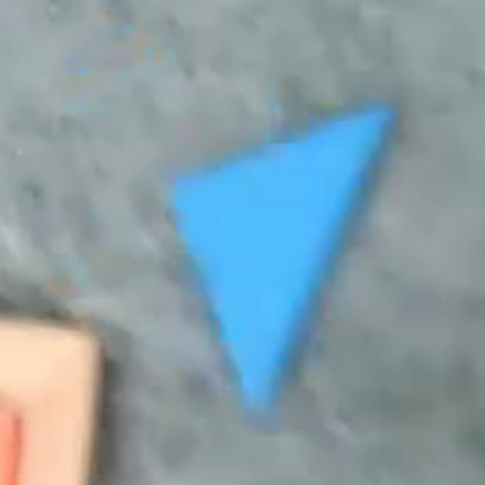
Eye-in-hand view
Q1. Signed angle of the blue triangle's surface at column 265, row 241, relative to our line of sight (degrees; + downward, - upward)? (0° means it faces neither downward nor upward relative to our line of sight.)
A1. -3

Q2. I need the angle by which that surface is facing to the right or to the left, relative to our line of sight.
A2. 3° to the left

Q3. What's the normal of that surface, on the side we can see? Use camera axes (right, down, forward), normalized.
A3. [-0.07, -0.06, -1.00]

